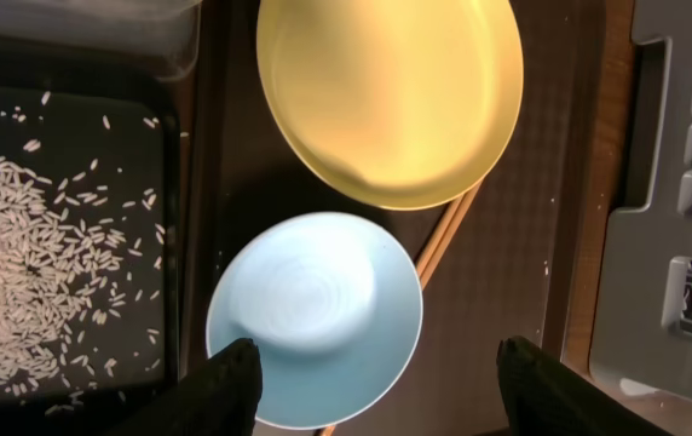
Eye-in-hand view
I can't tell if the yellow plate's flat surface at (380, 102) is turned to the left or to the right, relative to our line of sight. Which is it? right
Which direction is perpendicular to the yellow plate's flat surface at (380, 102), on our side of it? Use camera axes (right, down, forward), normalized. (0.32, 0.10, -0.94)
